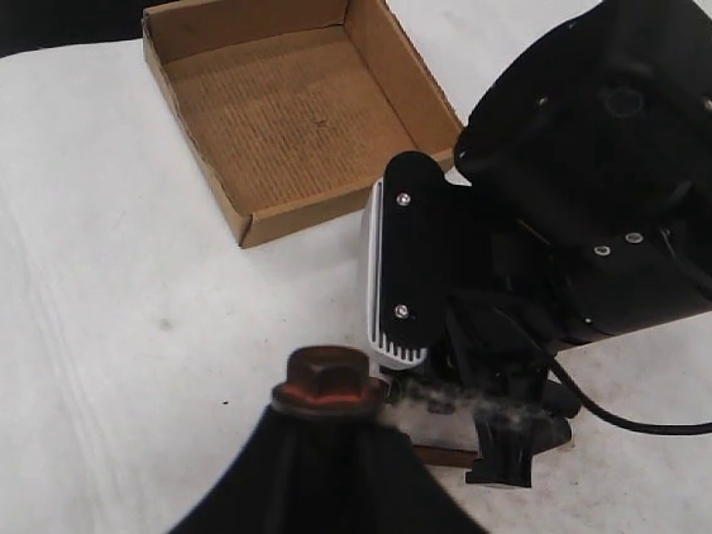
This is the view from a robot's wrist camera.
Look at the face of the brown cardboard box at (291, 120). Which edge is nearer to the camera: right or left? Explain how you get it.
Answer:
Normal (right, down, forward): [0.30, -0.41, -0.86]
Result: Left
